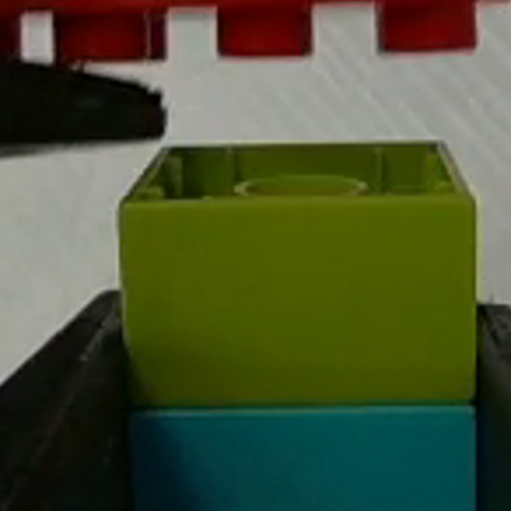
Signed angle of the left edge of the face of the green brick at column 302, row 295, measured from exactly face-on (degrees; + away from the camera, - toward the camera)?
3

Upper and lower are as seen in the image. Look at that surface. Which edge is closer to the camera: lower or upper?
Upper.

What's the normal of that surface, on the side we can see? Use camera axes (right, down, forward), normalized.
[-0.08, 0.24, -0.97]

